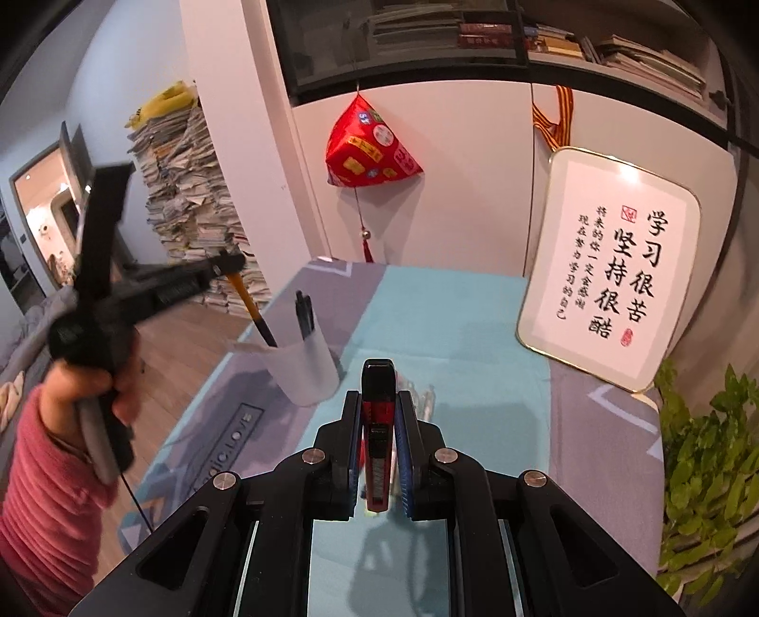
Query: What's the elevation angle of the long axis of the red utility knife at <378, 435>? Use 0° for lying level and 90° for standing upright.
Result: 60 degrees
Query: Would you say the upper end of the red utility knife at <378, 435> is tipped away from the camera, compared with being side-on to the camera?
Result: no
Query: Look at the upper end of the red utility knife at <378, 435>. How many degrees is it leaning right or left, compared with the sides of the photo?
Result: left by 1 degree
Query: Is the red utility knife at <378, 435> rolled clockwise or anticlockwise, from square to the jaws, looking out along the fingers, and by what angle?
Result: anticlockwise by 1 degree
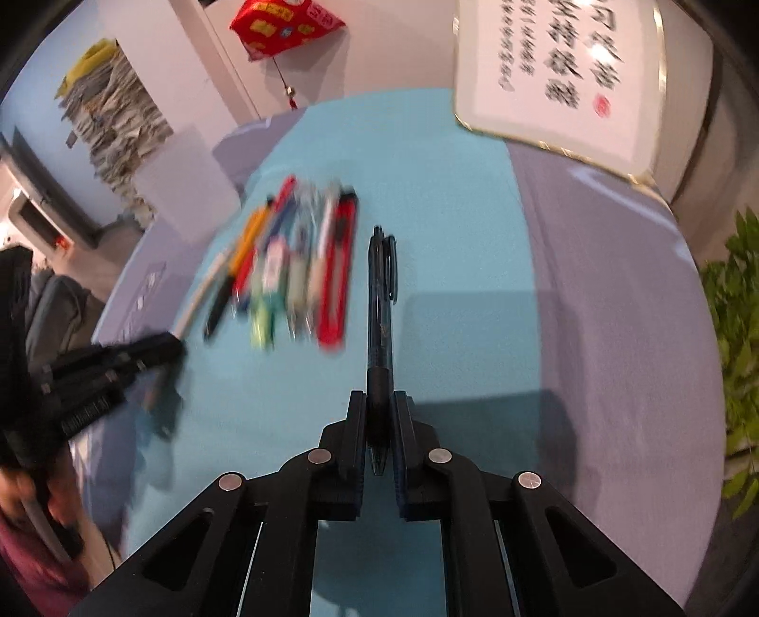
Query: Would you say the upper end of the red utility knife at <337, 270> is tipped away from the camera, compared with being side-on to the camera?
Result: yes
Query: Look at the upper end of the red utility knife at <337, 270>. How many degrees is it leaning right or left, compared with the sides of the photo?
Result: right by 7 degrees
